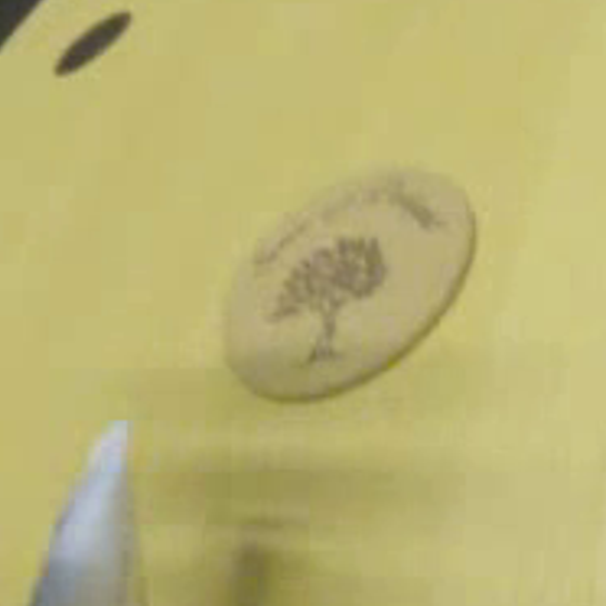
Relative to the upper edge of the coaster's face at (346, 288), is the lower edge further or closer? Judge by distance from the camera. closer
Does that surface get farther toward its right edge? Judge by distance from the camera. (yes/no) no
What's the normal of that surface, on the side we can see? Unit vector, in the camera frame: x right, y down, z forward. (-0.56, -0.53, -0.63)
